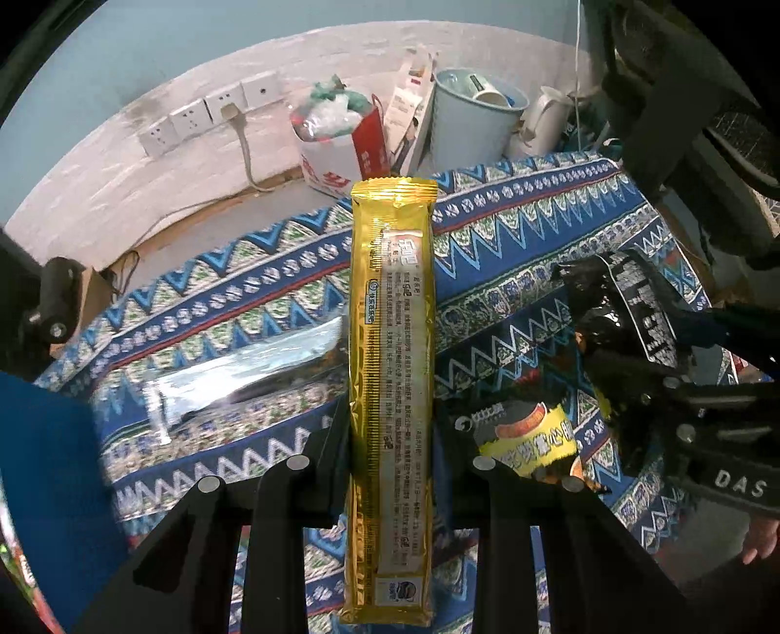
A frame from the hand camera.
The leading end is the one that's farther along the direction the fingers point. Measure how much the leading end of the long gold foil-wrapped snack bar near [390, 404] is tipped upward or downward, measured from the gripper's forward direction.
upward by 61°
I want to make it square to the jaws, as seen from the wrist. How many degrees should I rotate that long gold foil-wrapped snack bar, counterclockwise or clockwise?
0°
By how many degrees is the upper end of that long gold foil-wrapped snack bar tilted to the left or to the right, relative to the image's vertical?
0°
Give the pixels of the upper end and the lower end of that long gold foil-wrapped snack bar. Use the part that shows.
[390, 178] and [389, 626]
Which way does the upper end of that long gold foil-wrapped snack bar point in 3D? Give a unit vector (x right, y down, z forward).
x=0.00, y=-0.96, z=0.27
